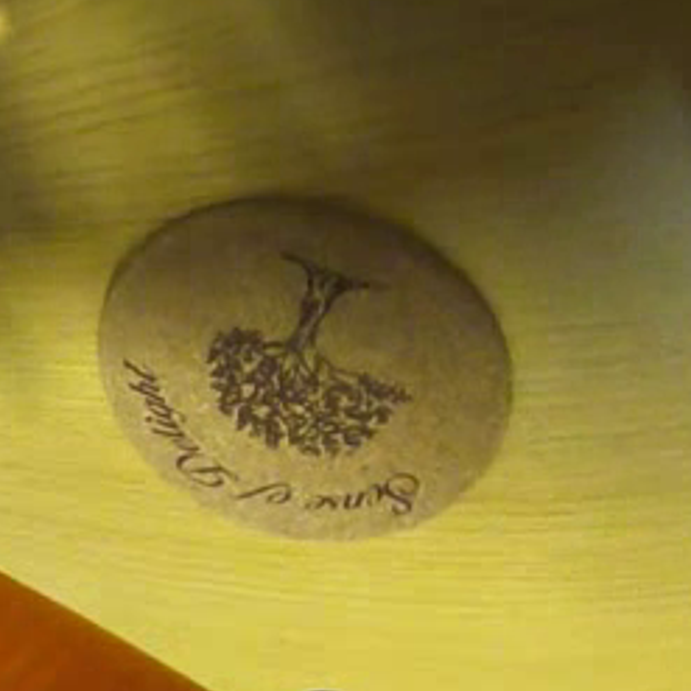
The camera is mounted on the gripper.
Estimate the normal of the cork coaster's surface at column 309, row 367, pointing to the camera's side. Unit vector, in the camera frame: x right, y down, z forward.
x=-0.27, y=0.56, z=-0.78
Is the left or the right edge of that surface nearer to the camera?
Right.
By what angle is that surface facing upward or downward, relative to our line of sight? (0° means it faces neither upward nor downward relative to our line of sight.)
Down by 37 degrees.
